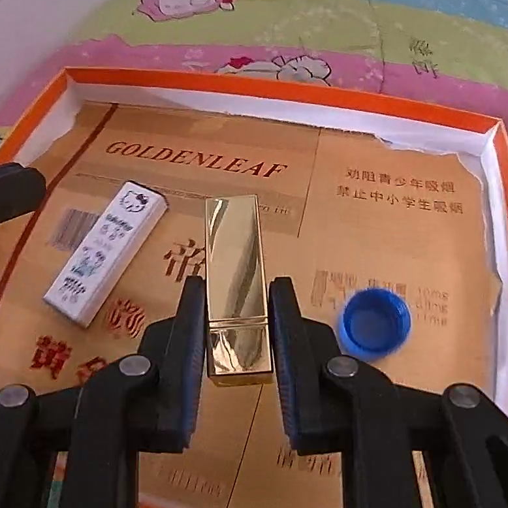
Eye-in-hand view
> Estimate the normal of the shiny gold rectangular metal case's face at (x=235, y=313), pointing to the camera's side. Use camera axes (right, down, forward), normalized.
(-0.08, -0.38, -0.92)
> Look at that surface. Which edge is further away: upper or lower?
upper
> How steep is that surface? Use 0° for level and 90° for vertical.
8°
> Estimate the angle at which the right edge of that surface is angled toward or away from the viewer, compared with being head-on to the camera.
toward by 7°
